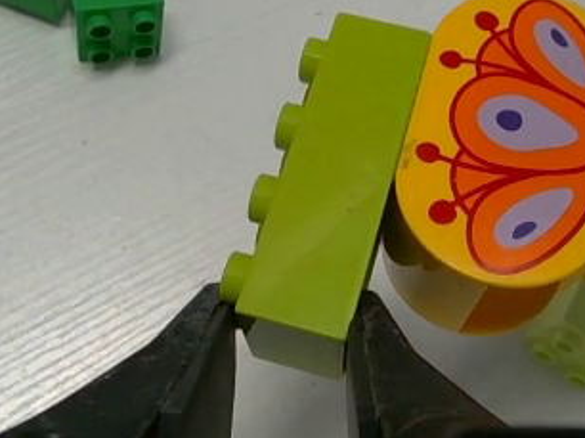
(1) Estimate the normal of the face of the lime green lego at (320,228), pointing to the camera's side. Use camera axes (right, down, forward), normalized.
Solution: (-0.13, -0.32, -0.94)
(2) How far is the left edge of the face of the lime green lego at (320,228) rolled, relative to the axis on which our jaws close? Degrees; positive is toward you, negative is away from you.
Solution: -5
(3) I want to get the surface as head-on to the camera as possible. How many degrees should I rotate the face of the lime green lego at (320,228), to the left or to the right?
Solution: Turn it to the right by 6°
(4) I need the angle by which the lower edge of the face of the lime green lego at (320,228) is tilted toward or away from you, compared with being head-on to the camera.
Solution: Toward me by 18°
